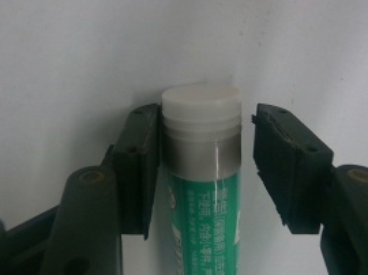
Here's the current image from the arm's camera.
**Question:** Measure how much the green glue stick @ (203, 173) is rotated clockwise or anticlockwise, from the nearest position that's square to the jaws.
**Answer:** 4° anticlockwise

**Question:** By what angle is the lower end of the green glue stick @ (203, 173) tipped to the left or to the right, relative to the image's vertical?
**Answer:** 3° right

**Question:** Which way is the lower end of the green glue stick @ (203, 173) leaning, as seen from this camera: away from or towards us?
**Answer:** away

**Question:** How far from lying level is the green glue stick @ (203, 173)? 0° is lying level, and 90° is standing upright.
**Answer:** 5°

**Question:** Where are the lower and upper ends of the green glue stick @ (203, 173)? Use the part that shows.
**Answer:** (208, 274) and (198, 84)

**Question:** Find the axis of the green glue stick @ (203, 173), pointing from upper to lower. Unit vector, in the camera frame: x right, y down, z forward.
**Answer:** [0.06, 0.95, 0.31]

